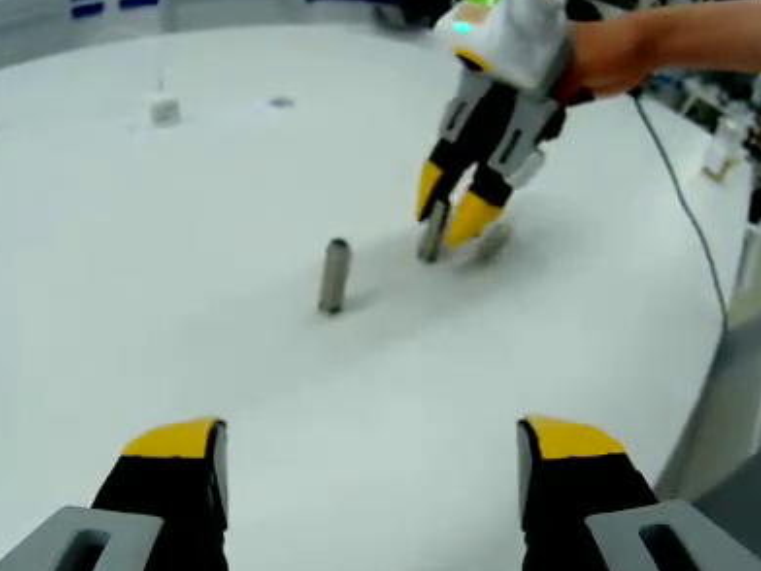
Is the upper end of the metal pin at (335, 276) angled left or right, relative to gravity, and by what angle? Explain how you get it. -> Ends: upper (341, 239); lower (328, 313)
Axis, lower to upper (right, down, forward): (0.19, -0.71, -0.67)
Up: (0.17, -0.70, -0.69)
Result: Right by 1°.
